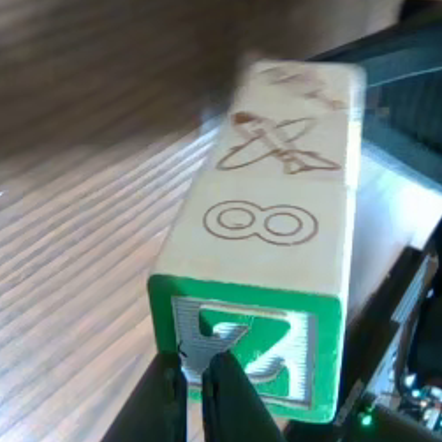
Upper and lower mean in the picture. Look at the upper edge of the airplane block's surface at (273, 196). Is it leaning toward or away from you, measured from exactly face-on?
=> Away from me
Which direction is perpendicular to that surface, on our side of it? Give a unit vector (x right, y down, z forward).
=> x=0.02, y=-0.77, z=-0.64
